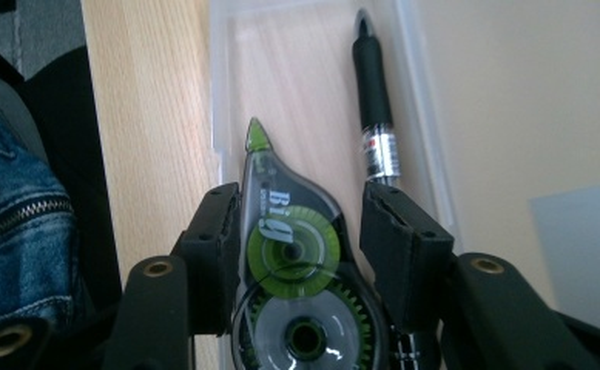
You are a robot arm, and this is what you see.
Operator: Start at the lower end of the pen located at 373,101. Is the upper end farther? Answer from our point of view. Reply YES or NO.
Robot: YES
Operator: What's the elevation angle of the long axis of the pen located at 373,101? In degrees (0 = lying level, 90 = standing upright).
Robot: 1°
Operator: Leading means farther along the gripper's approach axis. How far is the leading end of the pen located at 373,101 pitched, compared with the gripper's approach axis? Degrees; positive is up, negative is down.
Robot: 59
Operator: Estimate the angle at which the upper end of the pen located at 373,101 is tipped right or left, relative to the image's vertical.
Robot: 8° left
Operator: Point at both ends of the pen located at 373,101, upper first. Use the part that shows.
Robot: 360,10 and 385,185
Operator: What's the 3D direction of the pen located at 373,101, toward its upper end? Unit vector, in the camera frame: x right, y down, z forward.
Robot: (-0.07, -0.97, 0.22)
